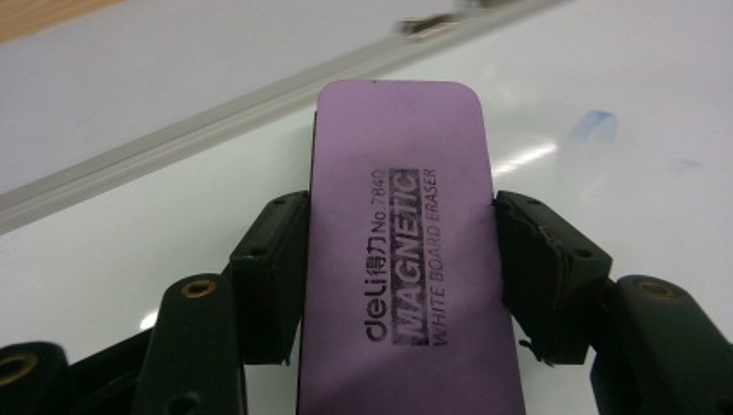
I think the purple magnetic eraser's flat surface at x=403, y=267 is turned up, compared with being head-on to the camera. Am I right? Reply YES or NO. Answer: YES
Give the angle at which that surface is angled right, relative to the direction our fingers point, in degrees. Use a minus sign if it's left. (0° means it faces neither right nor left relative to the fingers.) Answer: 2
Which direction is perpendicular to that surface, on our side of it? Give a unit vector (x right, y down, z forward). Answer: x=0.03, y=-0.40, z=-0.91
